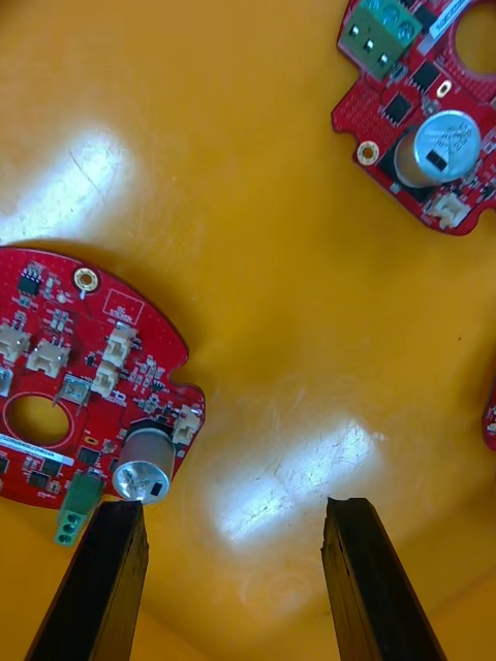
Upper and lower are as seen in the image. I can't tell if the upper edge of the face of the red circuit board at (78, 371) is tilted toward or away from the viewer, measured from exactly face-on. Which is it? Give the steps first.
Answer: Normal (right, down, forward): (0.03, 0.43, -0.90)
Result: Toward the viewer
